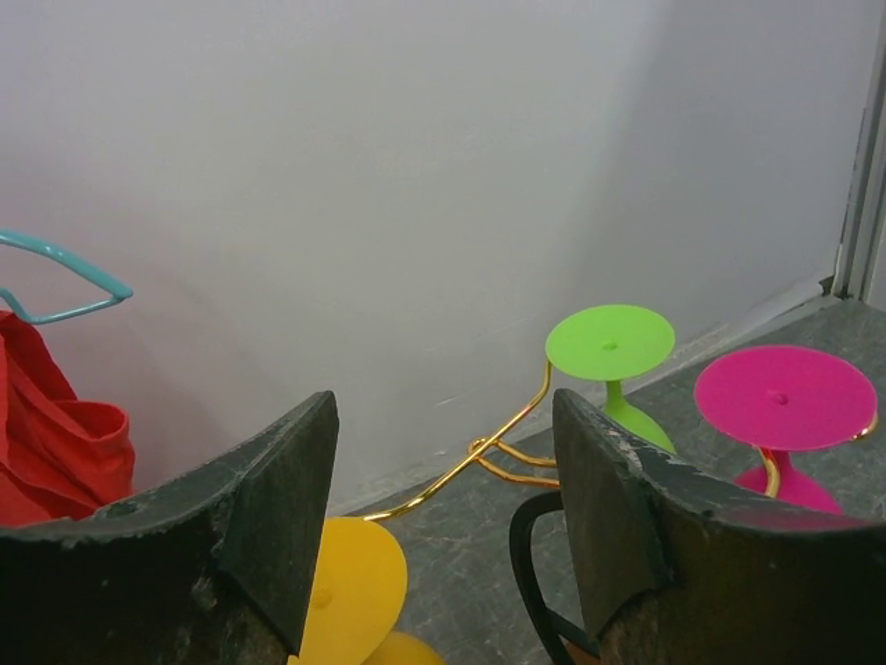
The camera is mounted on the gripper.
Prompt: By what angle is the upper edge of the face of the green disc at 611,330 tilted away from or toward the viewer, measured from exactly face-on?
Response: away from the viewer by 53 deg

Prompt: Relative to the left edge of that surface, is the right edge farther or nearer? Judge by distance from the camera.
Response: nearer

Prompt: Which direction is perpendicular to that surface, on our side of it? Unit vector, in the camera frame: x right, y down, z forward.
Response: x=-0.28, y=-0.79, z=-0.55

